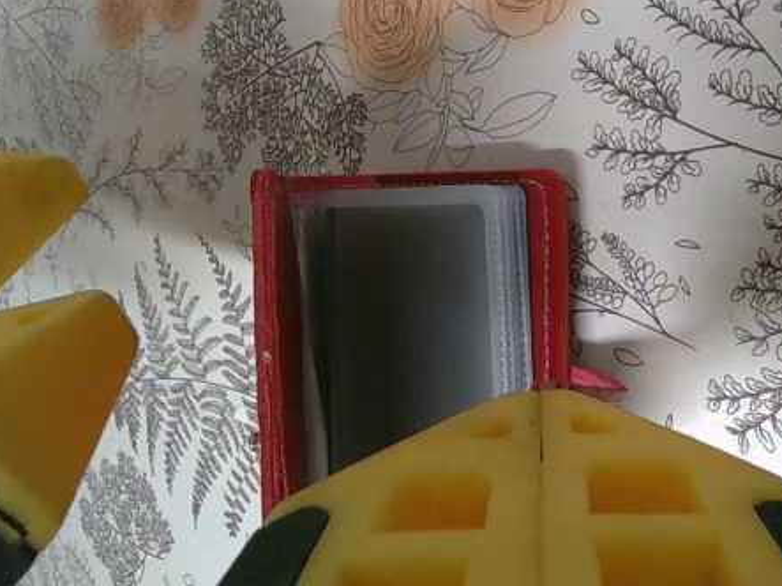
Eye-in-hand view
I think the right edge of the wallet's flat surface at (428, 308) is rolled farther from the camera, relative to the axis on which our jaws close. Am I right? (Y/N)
N
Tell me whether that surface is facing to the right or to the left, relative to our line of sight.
left
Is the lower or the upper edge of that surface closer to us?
upper
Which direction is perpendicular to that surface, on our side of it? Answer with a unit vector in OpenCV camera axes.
(-0.58, 0.19, -0.79)
